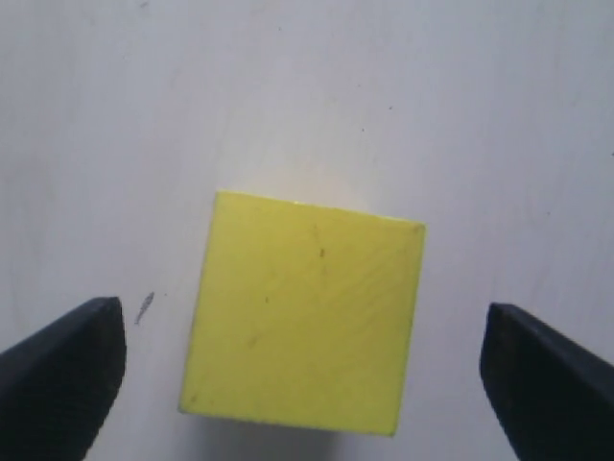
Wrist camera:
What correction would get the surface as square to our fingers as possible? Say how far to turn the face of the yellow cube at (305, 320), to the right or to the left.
turn it 4° left

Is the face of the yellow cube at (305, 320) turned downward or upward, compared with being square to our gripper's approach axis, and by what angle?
22° up

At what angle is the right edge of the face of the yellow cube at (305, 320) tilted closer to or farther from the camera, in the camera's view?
4° farther

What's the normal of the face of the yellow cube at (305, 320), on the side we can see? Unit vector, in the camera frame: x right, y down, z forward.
(0.07, 0.02, -1.00)

